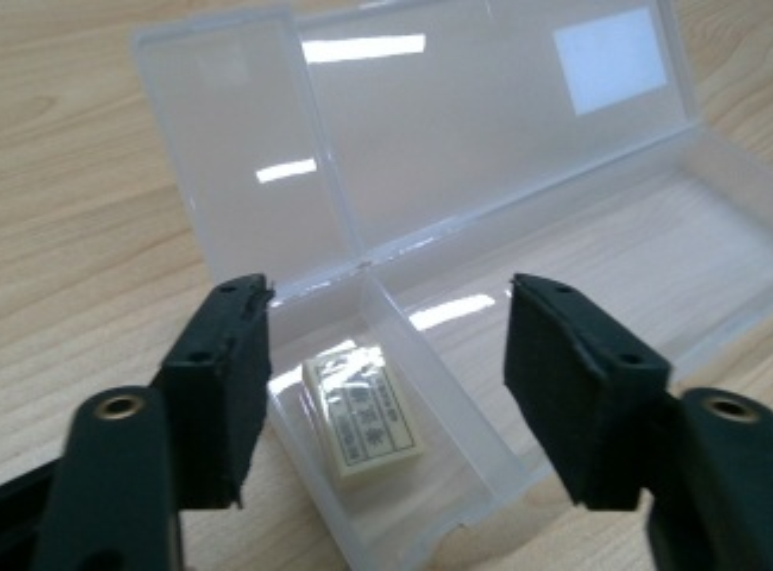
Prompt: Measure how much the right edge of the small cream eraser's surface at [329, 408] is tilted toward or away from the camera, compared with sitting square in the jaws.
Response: away by 5 deg

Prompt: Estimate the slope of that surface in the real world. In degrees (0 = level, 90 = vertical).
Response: 3 deg

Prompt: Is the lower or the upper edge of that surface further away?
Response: upper

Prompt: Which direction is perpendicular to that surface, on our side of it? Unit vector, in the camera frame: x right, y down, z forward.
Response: (0.16, -0.63, -0.76)

